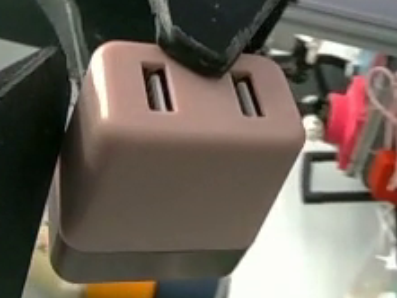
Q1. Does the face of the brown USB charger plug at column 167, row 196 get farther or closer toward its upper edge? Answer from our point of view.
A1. closer

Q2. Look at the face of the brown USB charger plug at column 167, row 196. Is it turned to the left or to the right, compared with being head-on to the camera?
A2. right

